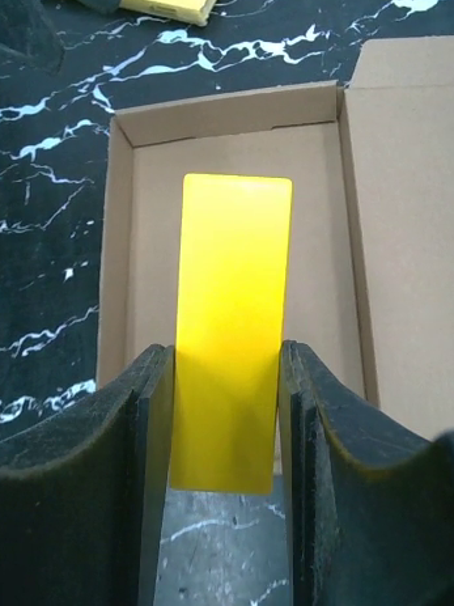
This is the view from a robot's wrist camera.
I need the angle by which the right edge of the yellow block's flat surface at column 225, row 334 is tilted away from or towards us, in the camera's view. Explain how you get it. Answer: Normal (right, down, forward): [-0.04, 0.11, -0.99]
Result: towards by 2°
